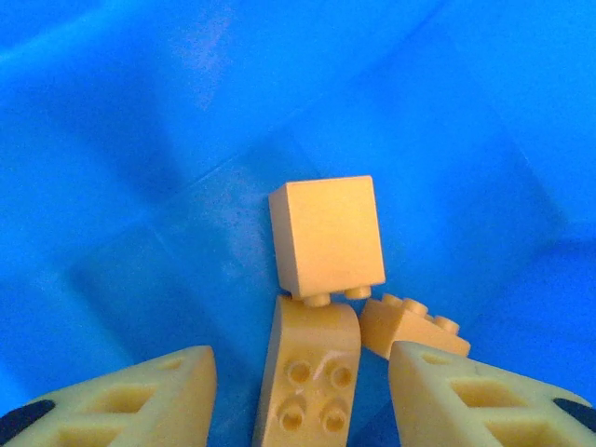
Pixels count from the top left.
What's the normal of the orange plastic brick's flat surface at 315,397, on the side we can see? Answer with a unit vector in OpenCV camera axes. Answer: x=0.22, y=-0.01, z=-0.97
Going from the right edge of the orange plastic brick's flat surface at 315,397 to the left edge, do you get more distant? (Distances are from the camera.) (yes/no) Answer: no
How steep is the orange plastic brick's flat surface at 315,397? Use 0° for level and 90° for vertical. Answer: 4 degrees
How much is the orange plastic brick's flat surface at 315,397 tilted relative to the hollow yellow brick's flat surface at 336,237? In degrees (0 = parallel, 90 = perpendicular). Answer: 3 degrees
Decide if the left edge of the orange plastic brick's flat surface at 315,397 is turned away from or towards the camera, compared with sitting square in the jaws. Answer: towards
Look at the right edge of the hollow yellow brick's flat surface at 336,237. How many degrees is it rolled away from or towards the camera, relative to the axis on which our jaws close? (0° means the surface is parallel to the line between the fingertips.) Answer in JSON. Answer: {"direction": "away", "degrees": 15}
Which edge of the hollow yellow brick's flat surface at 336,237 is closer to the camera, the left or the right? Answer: left
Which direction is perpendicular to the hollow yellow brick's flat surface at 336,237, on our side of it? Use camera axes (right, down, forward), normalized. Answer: x=0.25, y=-0.06, z=-0.97
